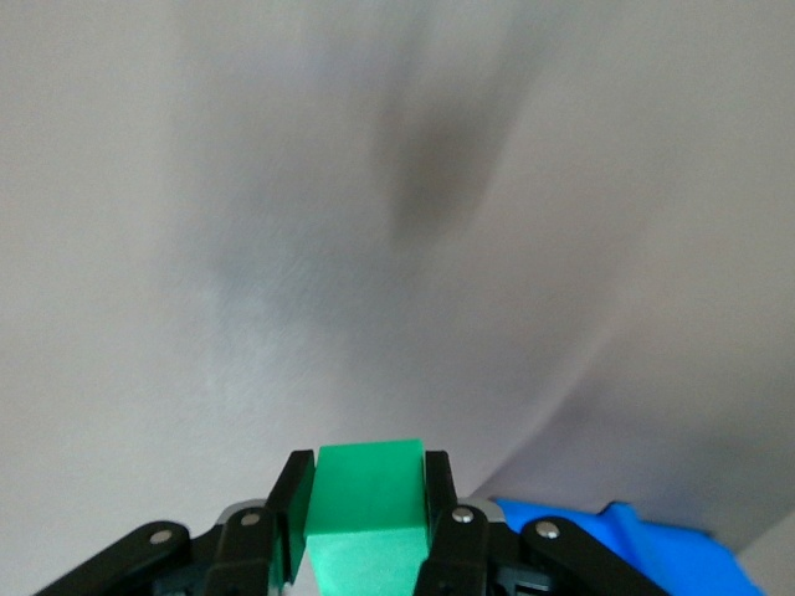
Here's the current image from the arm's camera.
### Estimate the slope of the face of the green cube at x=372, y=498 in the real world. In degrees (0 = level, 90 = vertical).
84 deg.

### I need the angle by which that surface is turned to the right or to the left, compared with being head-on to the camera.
8 deg to the left.

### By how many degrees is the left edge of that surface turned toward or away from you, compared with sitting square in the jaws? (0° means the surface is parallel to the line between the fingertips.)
3 deg away from me.

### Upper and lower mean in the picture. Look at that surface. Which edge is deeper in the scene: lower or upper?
The upper edge.

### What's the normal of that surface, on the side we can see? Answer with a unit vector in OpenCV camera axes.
(-0.07, -0.89, -0.46)

